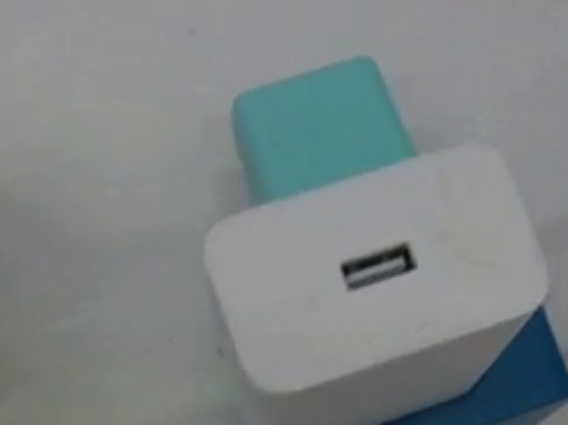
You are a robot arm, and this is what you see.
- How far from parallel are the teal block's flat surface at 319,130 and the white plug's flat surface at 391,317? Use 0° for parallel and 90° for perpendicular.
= 2 deg.
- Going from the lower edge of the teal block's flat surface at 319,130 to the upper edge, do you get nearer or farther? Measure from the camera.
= Farther.
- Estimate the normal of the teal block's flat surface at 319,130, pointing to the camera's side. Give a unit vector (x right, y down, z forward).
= x=0.01, y=-0.48, z=-0.88
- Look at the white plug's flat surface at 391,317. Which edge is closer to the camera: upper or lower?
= The lower edge.
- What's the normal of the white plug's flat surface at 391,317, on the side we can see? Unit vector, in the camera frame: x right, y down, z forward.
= x=0.03, y=-0.45, z=-0.89
